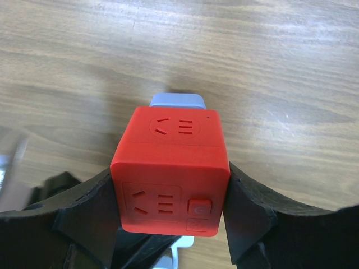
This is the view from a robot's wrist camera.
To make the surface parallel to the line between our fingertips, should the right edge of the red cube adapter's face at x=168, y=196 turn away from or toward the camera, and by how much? Turn it away from the camera by 5 degrees
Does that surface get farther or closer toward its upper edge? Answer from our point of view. Closer
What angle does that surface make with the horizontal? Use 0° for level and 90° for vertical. 4 degrees
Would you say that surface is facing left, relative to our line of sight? Yep
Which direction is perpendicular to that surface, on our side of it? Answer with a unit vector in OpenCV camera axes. x=-0.09, y=0.47, z=-0.88
